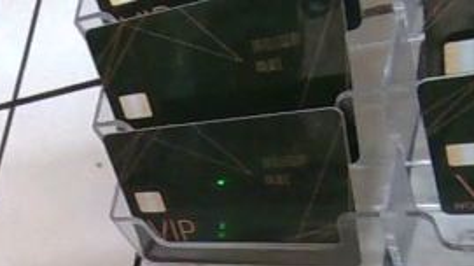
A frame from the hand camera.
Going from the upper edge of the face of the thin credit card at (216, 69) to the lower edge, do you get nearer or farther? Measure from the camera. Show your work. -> Normal (right, down, forward): [-0.40, 0.45, -0.80]
Result: Farther.
